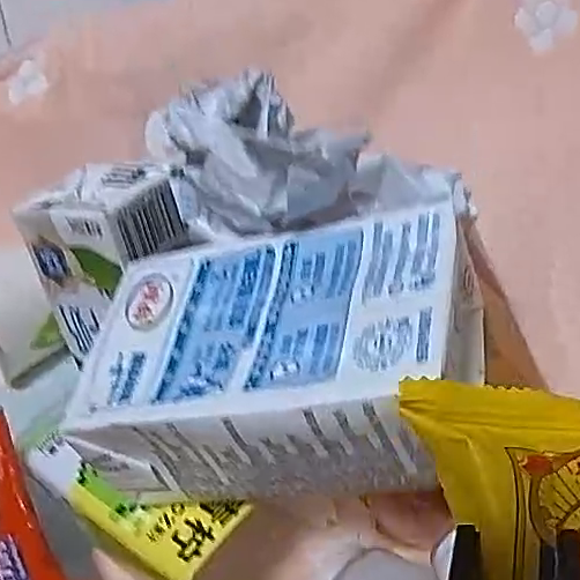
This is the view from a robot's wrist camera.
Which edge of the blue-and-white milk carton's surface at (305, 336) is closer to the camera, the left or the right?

Right

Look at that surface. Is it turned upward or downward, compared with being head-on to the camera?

Up

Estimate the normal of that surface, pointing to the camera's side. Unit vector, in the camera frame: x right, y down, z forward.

x=-0.38, y=-0.70, z=-0.60

